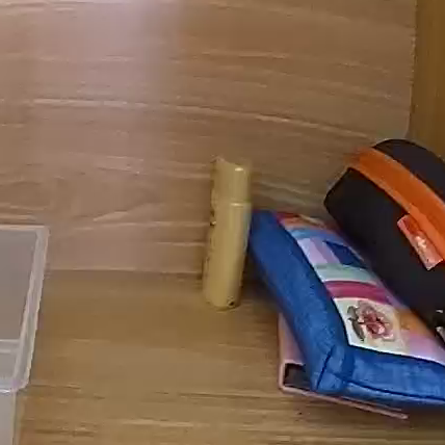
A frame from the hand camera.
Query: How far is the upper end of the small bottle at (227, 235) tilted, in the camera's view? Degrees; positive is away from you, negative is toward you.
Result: -19
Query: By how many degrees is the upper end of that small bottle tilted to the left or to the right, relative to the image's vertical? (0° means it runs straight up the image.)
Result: 5 degrees to the right
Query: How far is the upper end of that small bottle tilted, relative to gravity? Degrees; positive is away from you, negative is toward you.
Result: -1
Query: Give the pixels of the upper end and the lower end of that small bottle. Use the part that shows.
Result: (232, 161) and (219, 308)
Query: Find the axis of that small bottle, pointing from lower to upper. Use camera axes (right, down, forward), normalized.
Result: [0.10, -0.94, -0.31]
